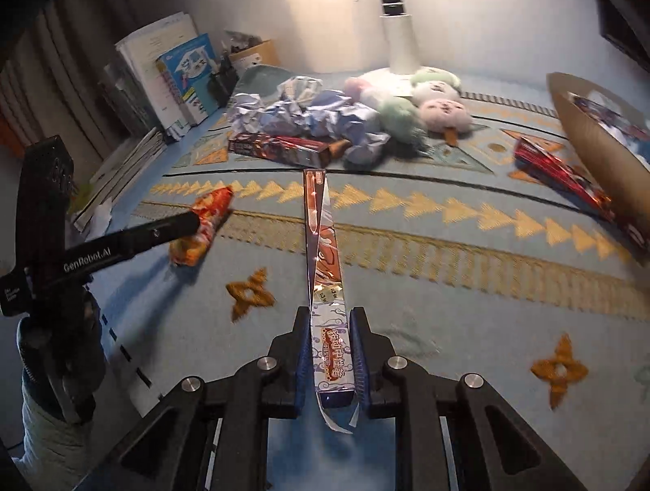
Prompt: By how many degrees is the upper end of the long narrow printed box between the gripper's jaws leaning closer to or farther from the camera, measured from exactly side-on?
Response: 41 degrees farther.

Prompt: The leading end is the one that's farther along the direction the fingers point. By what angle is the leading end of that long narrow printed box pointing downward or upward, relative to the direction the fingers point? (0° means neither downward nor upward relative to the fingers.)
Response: 35 degrees up.

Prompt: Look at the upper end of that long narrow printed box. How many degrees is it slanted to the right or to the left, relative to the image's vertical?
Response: 5 degrees left.

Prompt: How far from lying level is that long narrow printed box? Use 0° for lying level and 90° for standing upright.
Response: 4 degrees.

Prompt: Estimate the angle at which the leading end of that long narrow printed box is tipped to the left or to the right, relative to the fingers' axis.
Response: 5 degrees left.

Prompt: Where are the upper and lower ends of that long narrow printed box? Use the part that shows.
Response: (316, 168) and (337, 407)

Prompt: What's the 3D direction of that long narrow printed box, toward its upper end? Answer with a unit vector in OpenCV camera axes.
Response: x=-0.07, y=-0.74, z=0.67

